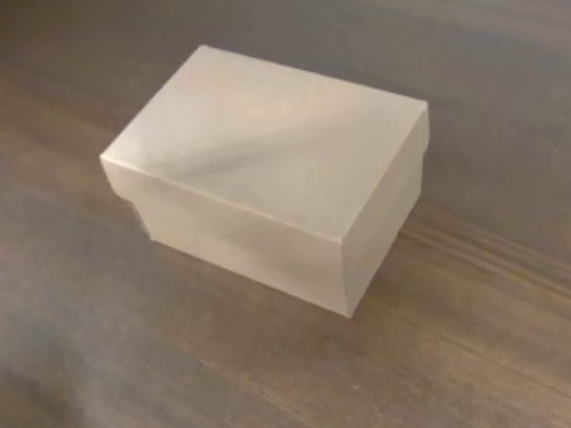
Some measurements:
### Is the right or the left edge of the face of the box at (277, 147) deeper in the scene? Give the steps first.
Normal (right, down, forward): x=-0.14, y=-0.63, z=-0.76
Result: the left edge

